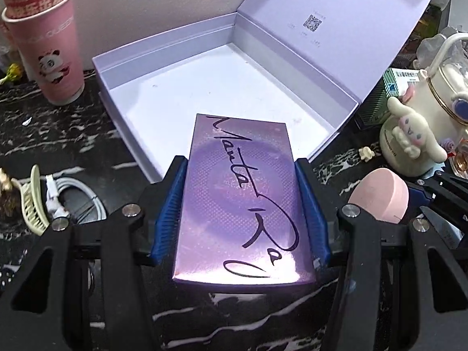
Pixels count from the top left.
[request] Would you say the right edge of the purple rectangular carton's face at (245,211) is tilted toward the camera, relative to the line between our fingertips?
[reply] No
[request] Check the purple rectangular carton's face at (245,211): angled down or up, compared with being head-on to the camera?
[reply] Up
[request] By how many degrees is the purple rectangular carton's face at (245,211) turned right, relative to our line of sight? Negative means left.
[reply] 13
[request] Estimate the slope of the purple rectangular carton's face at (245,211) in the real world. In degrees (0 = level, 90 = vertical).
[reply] 12 degrees
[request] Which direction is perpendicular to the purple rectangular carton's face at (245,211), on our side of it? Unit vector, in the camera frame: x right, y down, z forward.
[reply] x=0.16, y=-0.59, z=-0.79
